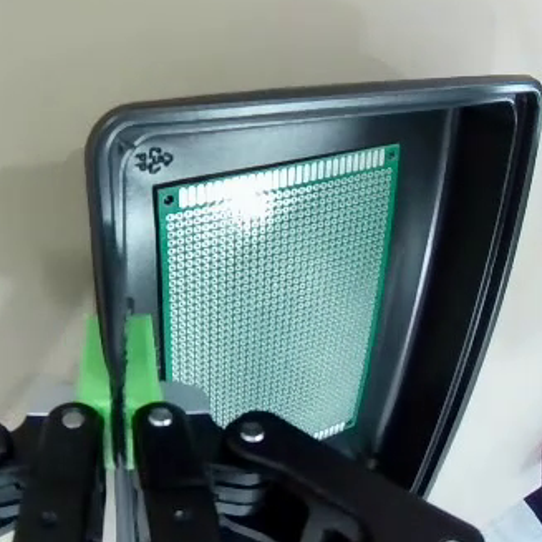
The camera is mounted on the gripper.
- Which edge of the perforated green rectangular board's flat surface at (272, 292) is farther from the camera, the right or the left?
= Right.
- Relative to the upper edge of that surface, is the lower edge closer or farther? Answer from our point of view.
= Farther.
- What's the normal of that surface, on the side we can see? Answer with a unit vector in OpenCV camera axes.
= x=0.46, y=0.49, z=-0.74
